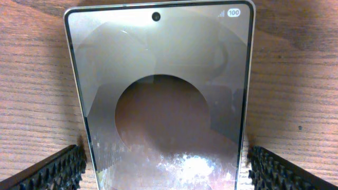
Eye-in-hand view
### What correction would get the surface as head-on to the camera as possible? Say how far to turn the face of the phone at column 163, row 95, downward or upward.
Turn it 17 degrees upward.

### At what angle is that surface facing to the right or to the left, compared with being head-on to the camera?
2 degrees to the left.

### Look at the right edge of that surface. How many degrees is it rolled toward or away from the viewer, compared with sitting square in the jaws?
0 degrees.

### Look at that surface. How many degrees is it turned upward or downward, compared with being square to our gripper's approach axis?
10 degrees upward.

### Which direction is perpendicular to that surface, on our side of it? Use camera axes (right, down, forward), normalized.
x=-0.01, y=0.28, z=-0.96

